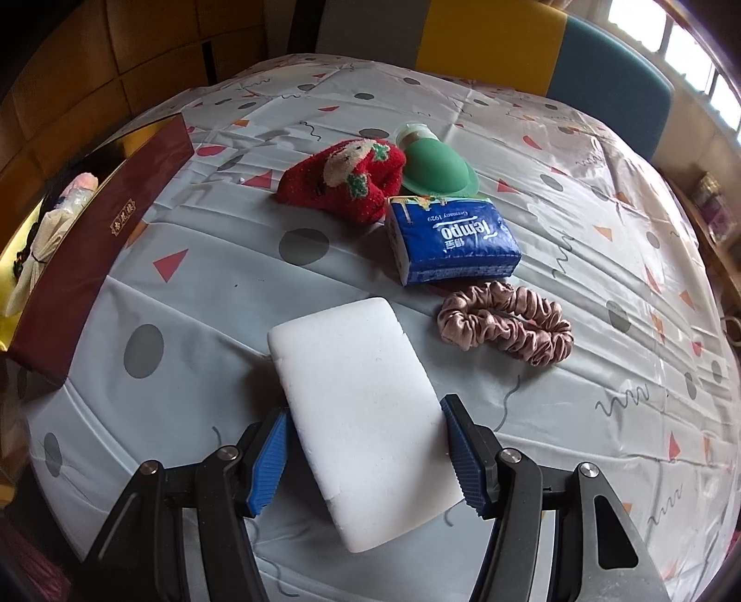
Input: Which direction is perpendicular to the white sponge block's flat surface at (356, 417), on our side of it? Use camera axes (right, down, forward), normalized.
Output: x=0.12, y=-0.54, z=-0.83
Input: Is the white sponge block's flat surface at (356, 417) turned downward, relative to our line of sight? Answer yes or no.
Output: no
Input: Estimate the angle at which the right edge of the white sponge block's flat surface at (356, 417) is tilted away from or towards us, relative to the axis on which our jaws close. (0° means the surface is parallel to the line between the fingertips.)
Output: away by 7°
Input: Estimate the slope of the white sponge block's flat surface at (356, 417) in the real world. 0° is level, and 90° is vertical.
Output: 3°
